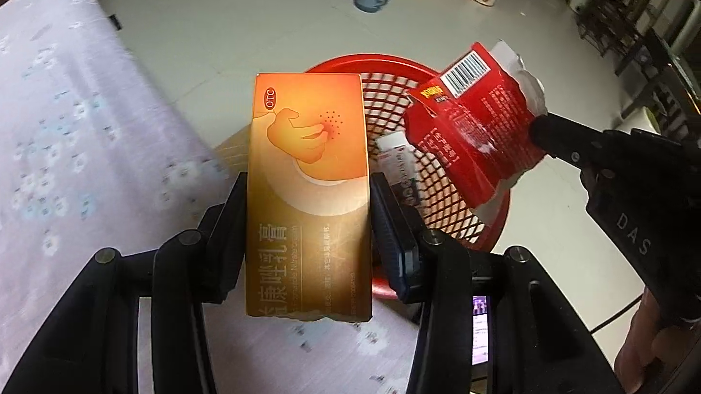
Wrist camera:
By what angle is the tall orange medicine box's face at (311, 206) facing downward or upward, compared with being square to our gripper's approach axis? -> Upward by 44 deg
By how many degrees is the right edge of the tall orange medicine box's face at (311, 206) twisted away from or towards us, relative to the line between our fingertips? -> Away from us by 3 deg
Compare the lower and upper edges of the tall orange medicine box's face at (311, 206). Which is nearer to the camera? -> The lower edge
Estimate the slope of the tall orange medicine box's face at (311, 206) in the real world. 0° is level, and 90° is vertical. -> 8 deg
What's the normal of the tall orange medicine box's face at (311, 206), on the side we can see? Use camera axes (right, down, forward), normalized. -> [0.18, -0.18, -0.97]
